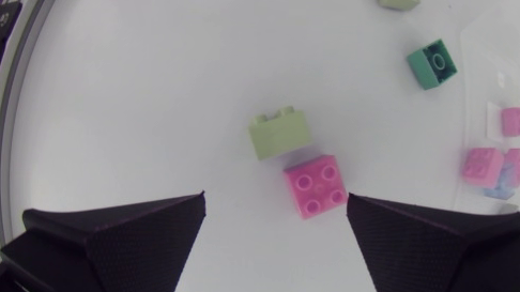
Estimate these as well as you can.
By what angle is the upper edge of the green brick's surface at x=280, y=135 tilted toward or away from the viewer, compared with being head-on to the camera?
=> away from the viewer by 2 degrees
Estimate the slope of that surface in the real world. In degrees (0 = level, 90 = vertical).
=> 0 degrees
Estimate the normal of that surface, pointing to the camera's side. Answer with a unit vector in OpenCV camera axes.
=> (0.03, 0.00, -1.00)
